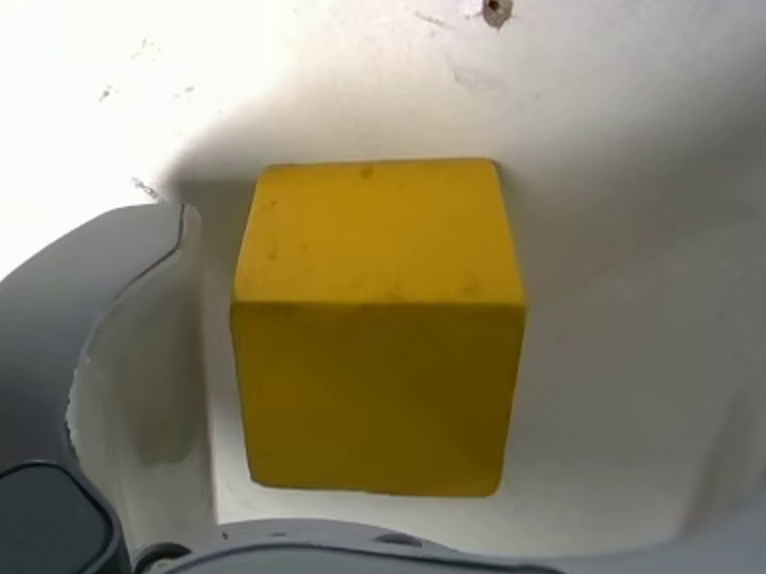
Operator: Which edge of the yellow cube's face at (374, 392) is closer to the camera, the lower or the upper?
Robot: the upper edge
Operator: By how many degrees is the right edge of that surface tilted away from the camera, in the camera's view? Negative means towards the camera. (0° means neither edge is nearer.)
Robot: -2
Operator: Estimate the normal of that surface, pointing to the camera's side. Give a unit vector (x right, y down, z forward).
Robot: [-0.02, 0.51, -0.86]
